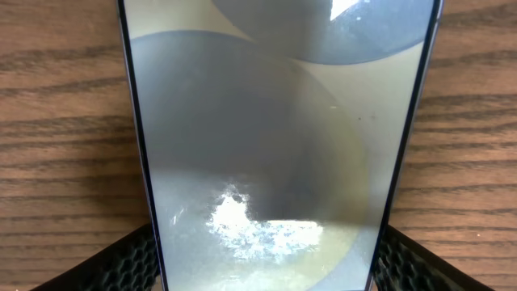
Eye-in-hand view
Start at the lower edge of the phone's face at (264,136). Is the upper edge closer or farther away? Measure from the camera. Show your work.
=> Normal (right, down, forward): [0.00, 0.39, -0.92]
Result: Closer
